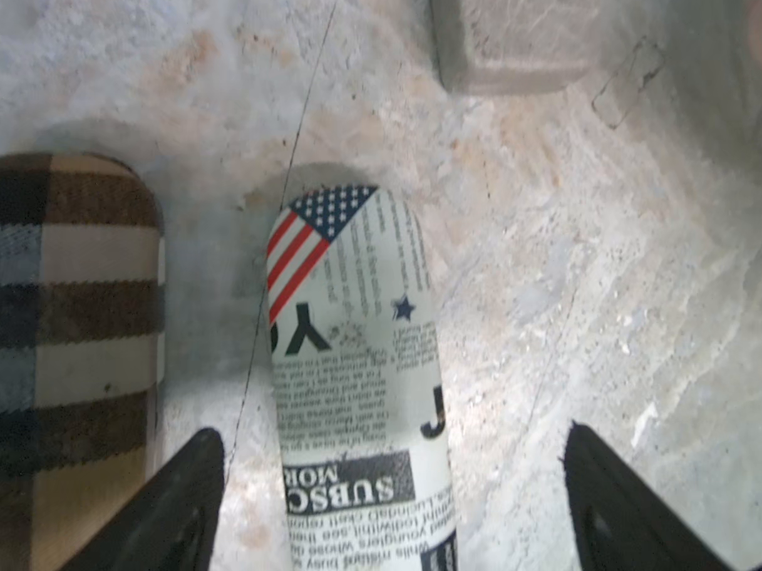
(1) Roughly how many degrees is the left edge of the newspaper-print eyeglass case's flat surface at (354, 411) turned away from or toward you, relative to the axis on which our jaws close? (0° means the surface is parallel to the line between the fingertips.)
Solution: 3 deg toward
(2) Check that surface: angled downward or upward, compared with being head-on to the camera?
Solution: down
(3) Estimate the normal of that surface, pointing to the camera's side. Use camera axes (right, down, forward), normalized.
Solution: (0.03, 0.11, -0.99)
